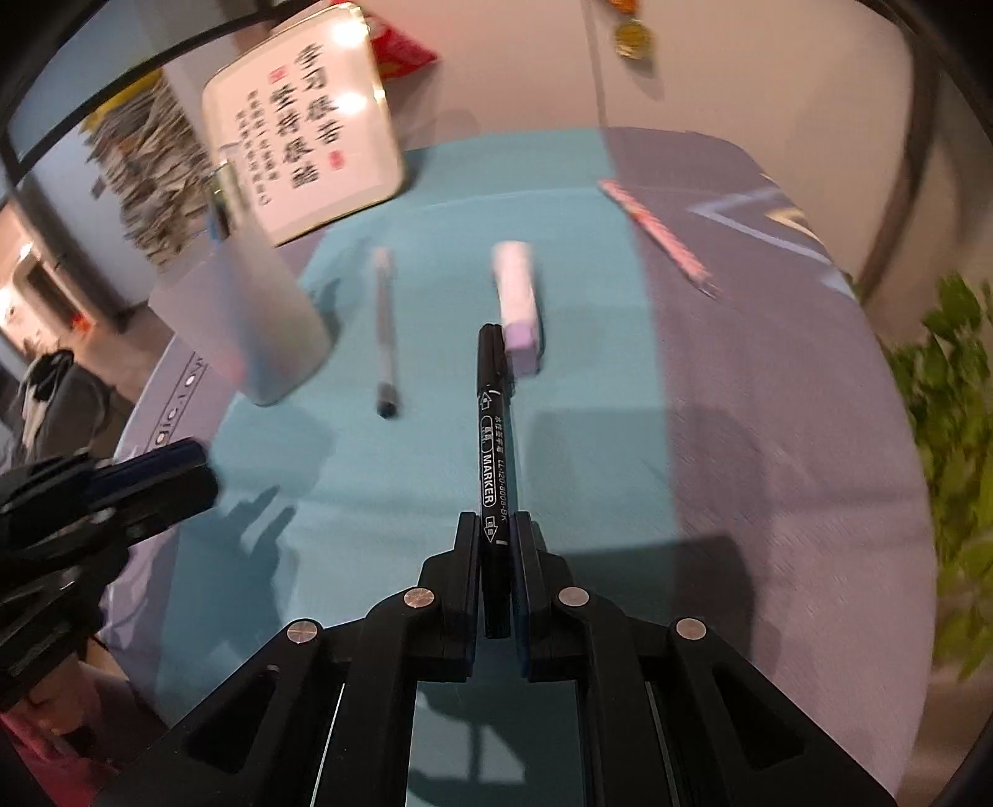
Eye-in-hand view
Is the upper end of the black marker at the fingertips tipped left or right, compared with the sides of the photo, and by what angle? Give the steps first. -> Ends: upper (488, 324); lower (499, 637)
Result: 2 degrees left
